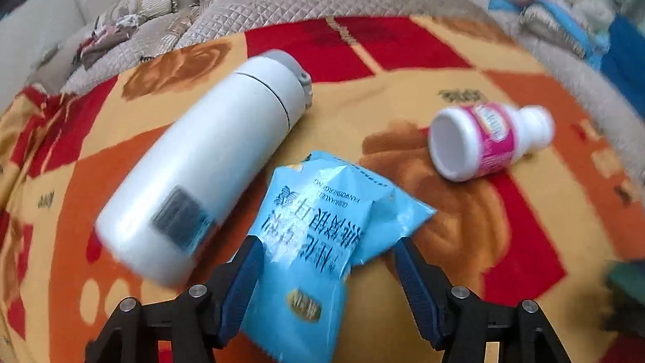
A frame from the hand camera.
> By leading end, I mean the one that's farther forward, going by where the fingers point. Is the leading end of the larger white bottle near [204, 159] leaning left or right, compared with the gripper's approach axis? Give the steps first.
Ends: upper [297, 62]; lower [128, 268]
Axis, lower to upper (right, down, forward): [0.43, -0.76, 0.49]
Fingers: [0.01, -0.27, 0.96]
Result: right
